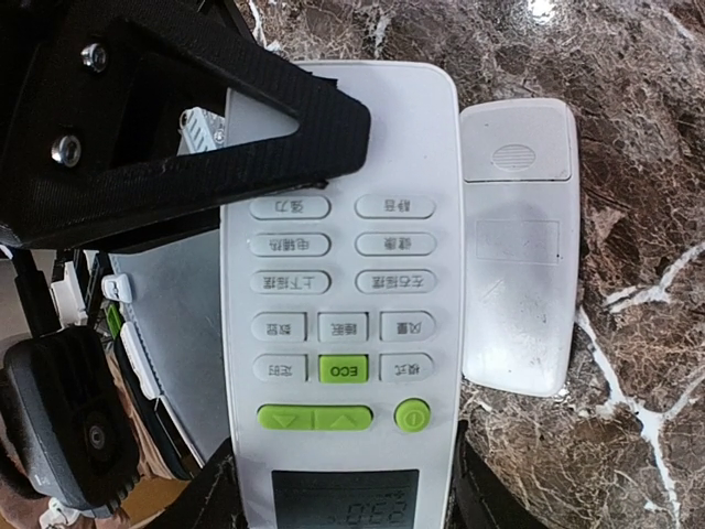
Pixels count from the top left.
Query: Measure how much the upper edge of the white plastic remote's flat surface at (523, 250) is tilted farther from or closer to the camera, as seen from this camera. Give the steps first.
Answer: Normal (right, down, forward): [-0.61, 0.19, -0.77]
Result: 9 degrees closer to the camera
